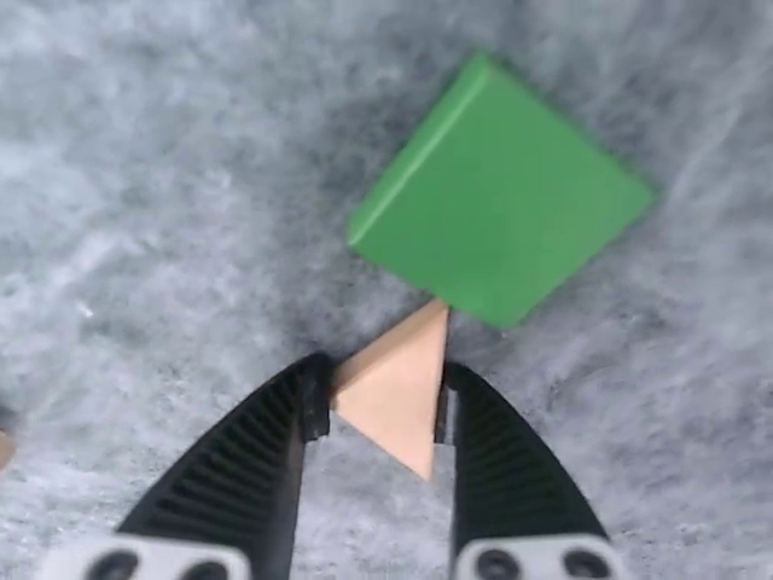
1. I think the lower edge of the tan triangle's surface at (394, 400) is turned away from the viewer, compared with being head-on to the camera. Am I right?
yes
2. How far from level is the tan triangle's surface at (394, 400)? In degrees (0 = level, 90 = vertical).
8°
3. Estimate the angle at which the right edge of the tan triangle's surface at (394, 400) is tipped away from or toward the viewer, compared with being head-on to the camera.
5° toward
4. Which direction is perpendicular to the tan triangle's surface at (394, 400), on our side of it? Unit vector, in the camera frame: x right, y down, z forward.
x=-0.08, y=0.46, z=-0.89
